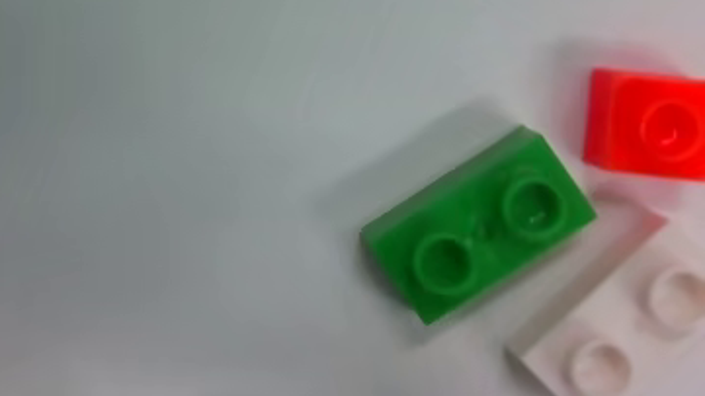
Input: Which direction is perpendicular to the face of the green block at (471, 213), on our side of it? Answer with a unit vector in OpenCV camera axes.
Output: (0.16, 0.18, -0.97)
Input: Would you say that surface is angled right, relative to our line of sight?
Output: Yes.
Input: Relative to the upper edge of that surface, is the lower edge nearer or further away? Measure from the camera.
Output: Further away.
